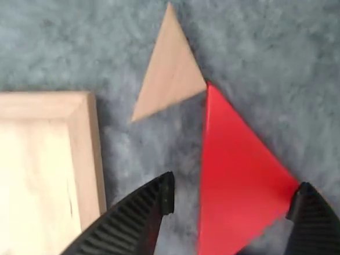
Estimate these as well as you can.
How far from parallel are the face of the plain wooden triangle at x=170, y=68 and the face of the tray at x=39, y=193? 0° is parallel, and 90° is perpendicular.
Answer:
3°
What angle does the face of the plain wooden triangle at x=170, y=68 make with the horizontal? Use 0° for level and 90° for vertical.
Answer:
3°
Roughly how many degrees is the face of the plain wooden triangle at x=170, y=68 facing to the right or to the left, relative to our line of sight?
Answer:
to the left by 7°
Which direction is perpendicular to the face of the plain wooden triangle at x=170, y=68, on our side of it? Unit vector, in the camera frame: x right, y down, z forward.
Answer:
[-0.11, 0.24, -0.96]
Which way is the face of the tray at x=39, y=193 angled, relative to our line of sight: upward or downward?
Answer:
downward
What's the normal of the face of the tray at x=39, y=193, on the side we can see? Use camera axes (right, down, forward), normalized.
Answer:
[-0.06, 0.24, -0.97]
